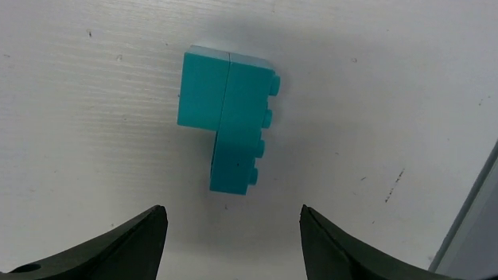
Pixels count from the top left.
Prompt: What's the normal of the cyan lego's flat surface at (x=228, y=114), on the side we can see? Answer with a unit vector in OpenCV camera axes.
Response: [0.09, 0.38, -0.92]

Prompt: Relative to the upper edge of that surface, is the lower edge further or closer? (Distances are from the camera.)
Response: further

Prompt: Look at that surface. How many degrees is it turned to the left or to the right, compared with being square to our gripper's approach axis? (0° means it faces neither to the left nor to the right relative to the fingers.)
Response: right by 5 degrees

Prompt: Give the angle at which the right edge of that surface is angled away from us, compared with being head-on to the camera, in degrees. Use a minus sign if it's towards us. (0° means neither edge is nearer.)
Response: 2

